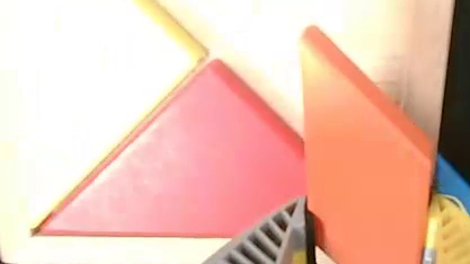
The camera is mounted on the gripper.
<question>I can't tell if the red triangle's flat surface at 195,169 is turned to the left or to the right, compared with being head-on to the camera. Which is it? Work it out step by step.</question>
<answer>Normal (right, down, forward): [-0.22, 0.32, -0.92]
Result: left</answer>
